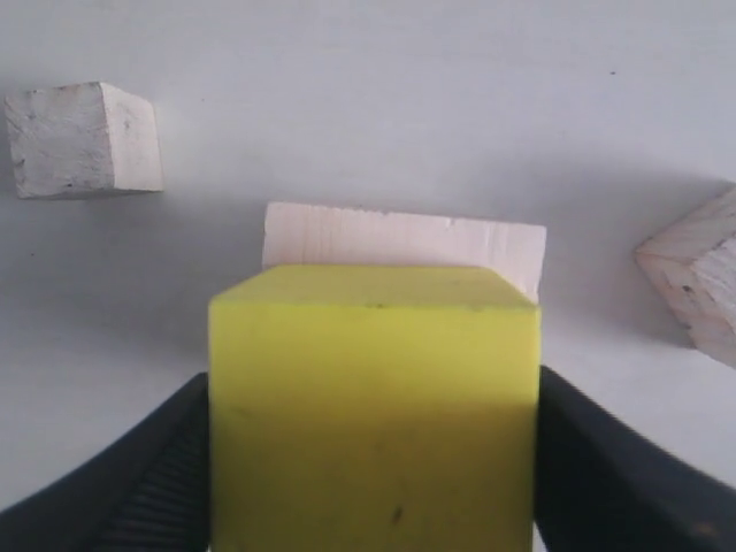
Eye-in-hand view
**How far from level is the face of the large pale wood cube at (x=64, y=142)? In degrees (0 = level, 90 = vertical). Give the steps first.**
Normal (right, down, forward): (-0.11, 0.13, -0.99)
Up: (-0.10, 0.13, -0.99)
Result: 1°.

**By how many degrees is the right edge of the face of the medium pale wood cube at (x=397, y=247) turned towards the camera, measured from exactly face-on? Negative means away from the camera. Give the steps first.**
Normal (right, down, forward): (-0.09, 0.08, -0.99)
Result: 2

